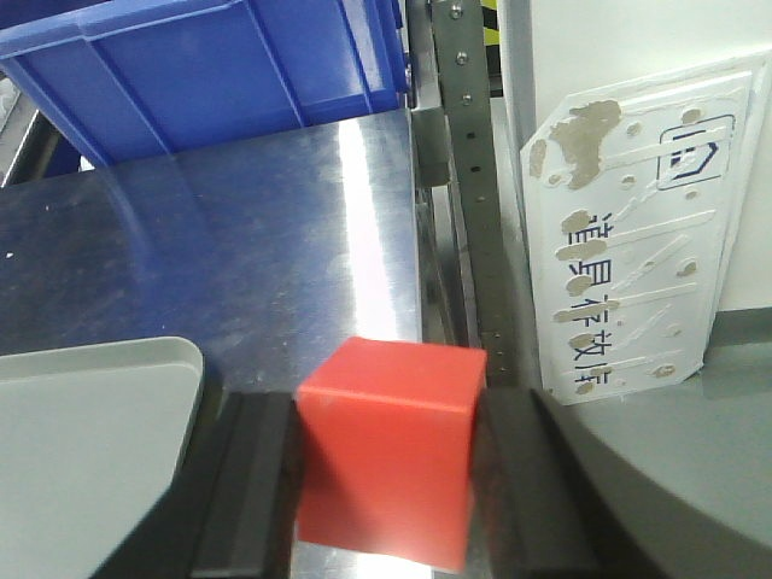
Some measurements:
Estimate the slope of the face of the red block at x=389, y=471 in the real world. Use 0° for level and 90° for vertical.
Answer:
63°
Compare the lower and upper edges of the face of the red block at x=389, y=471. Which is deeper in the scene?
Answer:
the lower edge
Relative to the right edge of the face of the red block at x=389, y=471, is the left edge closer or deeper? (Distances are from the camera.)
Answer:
deeper
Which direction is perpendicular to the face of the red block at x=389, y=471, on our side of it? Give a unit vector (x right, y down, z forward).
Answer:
(-0.18, 0.37, -0.91)
